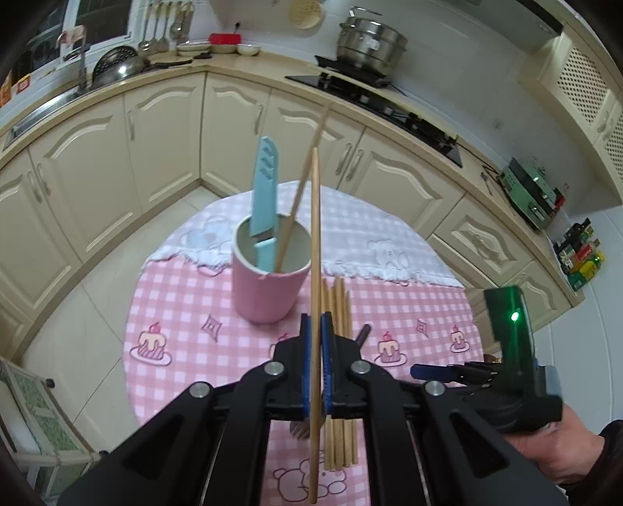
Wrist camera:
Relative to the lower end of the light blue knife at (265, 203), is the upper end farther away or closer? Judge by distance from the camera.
Closer.
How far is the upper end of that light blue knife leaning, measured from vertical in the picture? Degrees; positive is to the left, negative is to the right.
-2
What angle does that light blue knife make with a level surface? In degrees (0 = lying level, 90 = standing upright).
57 degrees.
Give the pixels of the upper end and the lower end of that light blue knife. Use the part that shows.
(268, 136) and (265, 271)
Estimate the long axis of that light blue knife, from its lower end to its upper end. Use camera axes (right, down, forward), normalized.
(0.07, -0.93, -0.36)
